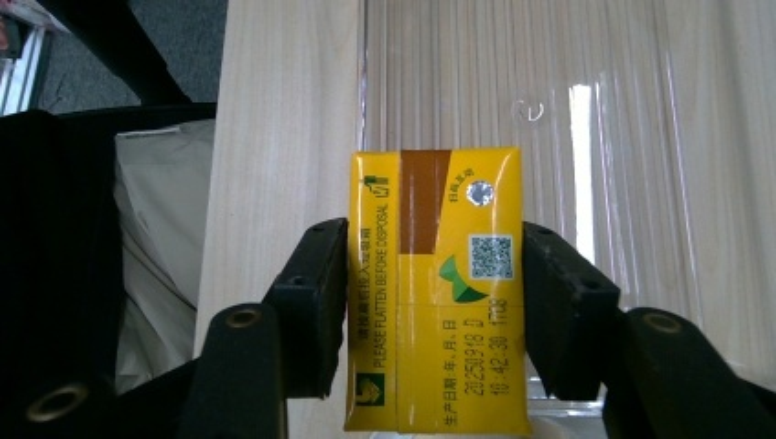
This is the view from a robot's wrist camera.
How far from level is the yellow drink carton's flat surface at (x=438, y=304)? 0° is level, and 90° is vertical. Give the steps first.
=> Normal (right, down, forward): (-0.01, -0.15, -0.99)
Up: (-0.06, -0.19, -0.98)
Result: 3 degrees.
